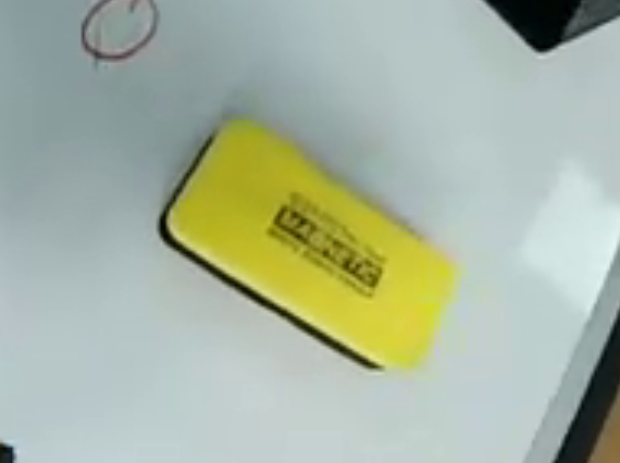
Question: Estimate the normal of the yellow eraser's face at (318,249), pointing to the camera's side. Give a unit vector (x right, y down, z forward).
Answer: (0.38, -0.12, -0.92)

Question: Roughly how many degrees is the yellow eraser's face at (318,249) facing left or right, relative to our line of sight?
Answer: 23 degrees right

